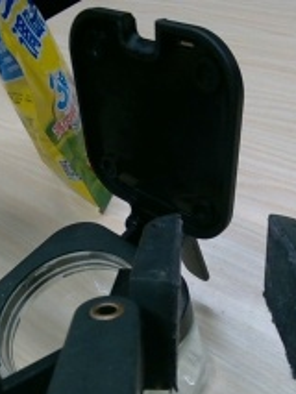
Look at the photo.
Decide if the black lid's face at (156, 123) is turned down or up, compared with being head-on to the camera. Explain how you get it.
Normal (right, down, forward): x=-0.72, y=0.44, z=-0.54
Result: down
